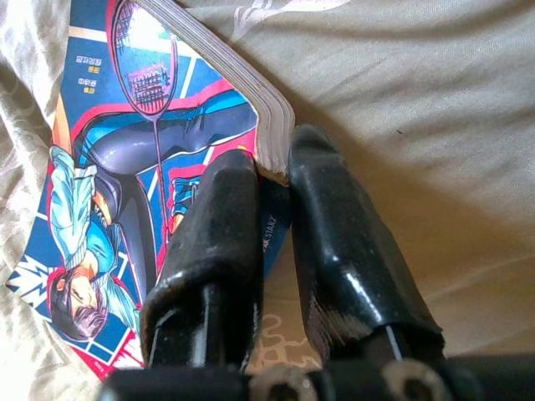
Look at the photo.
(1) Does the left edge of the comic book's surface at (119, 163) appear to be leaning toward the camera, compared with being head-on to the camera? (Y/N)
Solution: N
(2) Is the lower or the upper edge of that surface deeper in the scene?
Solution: The lower edge
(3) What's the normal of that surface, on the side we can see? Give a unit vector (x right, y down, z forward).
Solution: x=-0.49, y=0.18, z=-0.85
